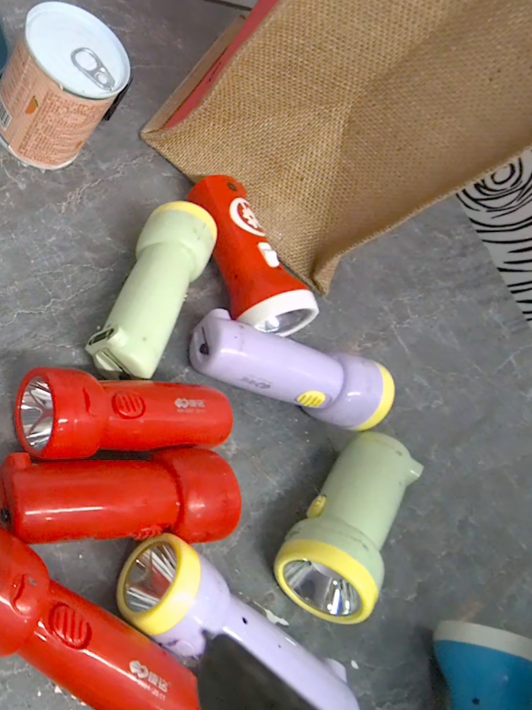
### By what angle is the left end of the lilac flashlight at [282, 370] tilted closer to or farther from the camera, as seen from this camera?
39 degrees closer to the camera

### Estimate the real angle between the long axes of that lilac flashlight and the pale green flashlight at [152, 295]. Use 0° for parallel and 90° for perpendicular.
72 degrees

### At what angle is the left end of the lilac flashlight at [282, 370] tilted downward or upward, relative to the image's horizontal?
20 degrees upward

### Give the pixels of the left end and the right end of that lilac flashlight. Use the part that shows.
[191, 337] and [390, 408]

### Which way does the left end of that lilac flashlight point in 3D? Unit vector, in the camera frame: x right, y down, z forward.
[-0.75, -0.29, -0.59]

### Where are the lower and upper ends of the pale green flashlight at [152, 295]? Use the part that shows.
[114, 380] and [194, 204]

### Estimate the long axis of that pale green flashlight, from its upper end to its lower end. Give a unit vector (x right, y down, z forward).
[-0.21, 0.75, -0.63]

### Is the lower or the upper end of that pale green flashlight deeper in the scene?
the upper end

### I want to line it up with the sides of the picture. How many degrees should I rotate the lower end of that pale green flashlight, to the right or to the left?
turn it 24 degrees to the right

